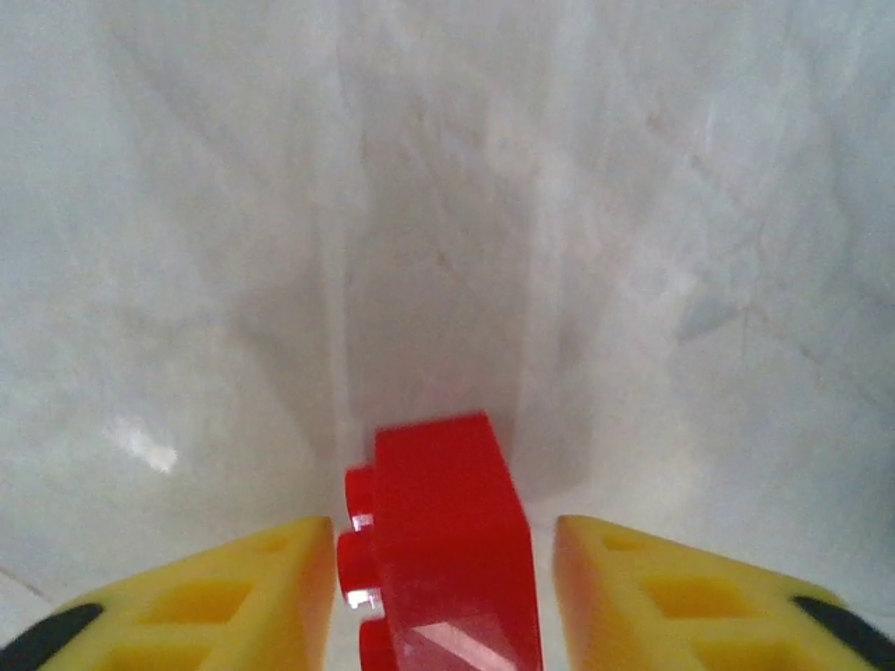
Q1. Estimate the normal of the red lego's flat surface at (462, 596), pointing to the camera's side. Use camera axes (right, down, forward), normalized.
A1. (0.08, 0.28, -0.96)

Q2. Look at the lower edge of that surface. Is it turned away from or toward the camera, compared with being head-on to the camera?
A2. Away

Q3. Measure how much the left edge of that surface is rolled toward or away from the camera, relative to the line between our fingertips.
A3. 4 degrees toward

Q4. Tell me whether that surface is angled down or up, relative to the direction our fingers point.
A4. Up

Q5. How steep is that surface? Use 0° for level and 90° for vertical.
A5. 2 degrees

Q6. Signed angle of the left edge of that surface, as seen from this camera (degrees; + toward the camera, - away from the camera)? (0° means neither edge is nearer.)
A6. 8

